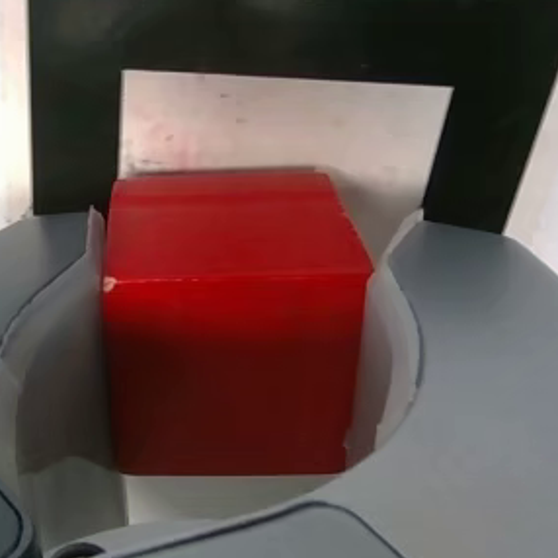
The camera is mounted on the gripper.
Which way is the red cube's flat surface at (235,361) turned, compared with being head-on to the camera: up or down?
down
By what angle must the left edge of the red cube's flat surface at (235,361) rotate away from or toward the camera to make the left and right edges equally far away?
turn it 6 degrees away from the camera
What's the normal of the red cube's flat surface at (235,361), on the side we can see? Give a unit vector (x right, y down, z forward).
[0.14, 0.42, -0.90]
